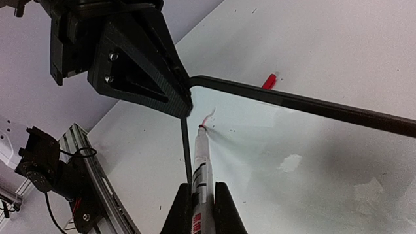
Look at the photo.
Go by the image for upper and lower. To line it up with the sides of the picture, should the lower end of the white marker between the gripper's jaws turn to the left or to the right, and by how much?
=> turn it 1 deg left
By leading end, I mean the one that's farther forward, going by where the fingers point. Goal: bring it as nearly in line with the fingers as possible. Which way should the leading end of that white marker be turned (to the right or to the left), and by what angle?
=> turn it 1 deg right
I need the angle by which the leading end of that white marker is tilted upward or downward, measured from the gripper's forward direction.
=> 8 deg down
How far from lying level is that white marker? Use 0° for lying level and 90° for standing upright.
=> 21 deg
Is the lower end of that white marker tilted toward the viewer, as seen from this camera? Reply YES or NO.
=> YES
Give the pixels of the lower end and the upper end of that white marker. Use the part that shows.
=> (x=203, y=233) and (x=202, y=125)
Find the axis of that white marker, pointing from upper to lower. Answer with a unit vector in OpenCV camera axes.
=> [0.03, 0.47, -0.88]
